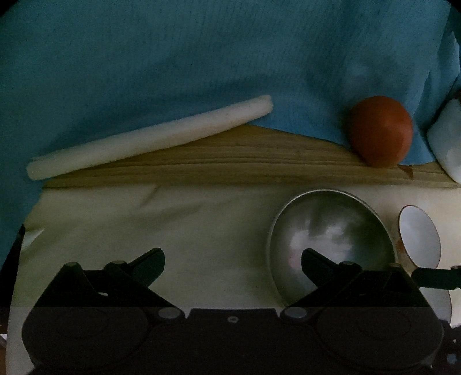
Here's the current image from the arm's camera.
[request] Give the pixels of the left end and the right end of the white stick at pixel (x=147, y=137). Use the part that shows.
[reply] (x=29, y=180) and (x=274, y=113)
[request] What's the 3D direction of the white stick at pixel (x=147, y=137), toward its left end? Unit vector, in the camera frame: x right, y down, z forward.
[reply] [-0.94, 0.25, -0.25]
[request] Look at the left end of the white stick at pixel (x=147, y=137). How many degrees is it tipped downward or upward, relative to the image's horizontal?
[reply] Down by 15°
